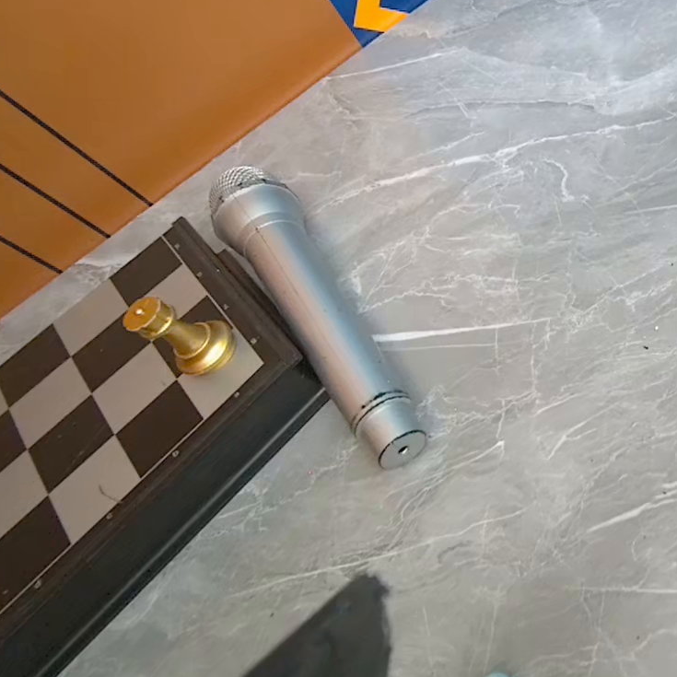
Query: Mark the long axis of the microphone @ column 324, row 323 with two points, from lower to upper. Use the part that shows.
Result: column 409, row 463 and column 231, row 169
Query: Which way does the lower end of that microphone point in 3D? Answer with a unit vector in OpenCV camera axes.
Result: x=0.39, y=0.66, z=-0.64
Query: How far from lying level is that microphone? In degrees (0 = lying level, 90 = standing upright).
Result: 4°.
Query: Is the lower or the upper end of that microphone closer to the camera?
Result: The lower end.
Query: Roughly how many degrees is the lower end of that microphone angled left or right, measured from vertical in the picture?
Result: Right by 31°.
